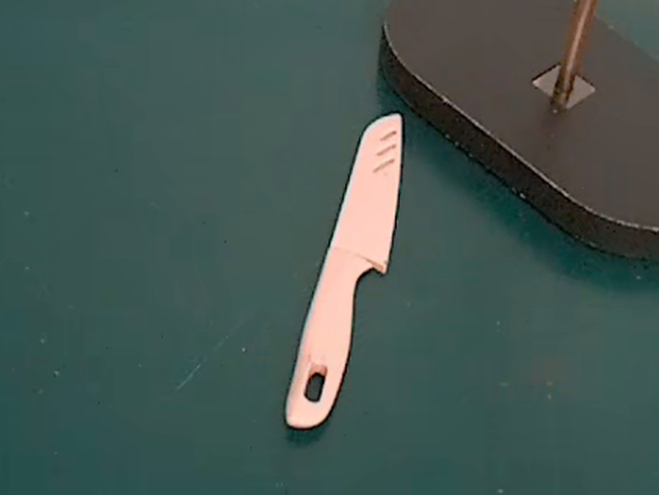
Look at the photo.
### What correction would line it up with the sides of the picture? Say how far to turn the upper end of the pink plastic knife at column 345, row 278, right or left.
turn it 17 degrees left

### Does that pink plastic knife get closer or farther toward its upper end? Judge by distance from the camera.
farther

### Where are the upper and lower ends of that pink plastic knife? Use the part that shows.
column 396, row 114 and column 297, row 429

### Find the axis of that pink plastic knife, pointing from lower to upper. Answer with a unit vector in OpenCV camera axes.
(0.24, -0.65, 0.72)

